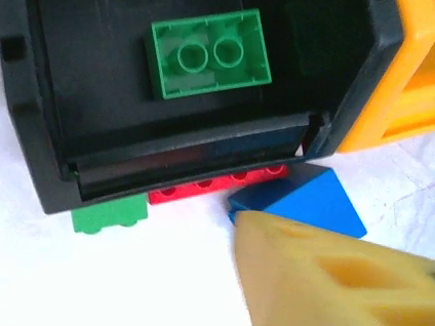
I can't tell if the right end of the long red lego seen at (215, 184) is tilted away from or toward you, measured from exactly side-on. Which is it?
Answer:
away
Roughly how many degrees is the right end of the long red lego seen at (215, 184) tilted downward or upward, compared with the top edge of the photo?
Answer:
12 degrees up
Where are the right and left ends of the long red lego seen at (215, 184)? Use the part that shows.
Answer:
(287, 169) and (148, 199)
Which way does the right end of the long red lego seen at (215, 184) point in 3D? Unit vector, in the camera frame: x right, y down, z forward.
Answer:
x=0.92, y=-0.21, z=0.34
